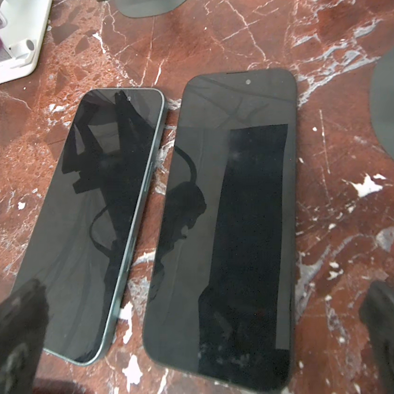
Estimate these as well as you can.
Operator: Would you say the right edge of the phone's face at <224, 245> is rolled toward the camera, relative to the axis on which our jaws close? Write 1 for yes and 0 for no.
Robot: 1
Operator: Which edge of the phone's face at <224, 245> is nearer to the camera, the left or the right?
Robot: Right.
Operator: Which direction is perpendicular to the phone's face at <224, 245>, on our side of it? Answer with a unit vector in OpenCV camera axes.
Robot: x=-0.36, y=-0.23, z=-0.91
